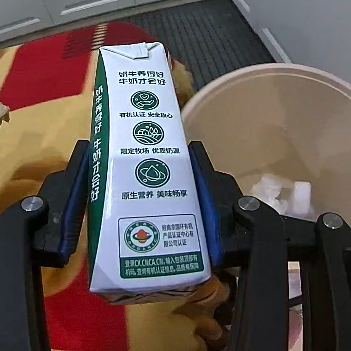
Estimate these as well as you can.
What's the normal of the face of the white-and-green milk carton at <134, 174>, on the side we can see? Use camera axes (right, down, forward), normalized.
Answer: [0.16, -0.50, -0.85]
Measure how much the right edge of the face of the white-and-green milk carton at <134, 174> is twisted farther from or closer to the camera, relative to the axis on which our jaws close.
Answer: farther by 3 degrees
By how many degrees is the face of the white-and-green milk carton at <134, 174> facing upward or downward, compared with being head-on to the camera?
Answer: up by 30 degrees
